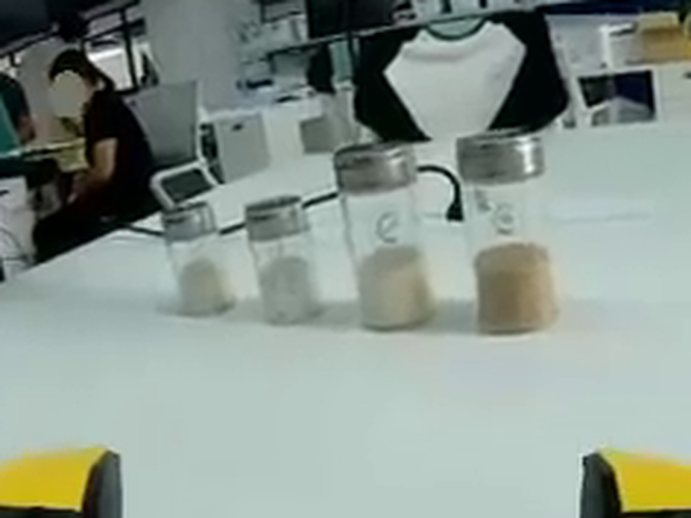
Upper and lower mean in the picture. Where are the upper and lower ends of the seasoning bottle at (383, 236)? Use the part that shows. (369, 144) and (397, 329)
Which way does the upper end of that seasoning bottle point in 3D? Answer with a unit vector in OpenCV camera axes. [-0.16, -0.94, -0.30]
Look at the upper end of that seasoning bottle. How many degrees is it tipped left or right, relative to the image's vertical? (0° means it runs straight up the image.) left by 9°
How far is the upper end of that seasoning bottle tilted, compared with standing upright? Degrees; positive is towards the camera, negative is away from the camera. 0
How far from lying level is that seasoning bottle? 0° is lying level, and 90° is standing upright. 89°
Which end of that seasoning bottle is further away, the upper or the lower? the lower end
